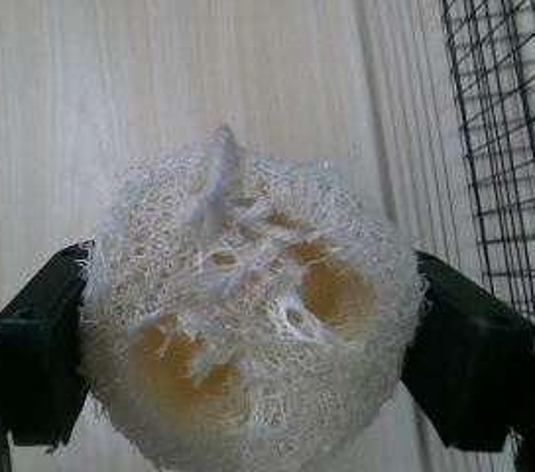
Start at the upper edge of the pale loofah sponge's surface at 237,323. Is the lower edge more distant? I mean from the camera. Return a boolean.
true

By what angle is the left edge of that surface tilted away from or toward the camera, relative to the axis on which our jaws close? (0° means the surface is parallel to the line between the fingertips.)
away by 4°

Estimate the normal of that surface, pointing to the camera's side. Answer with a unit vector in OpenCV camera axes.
(0.09, 0.15, -0.99)

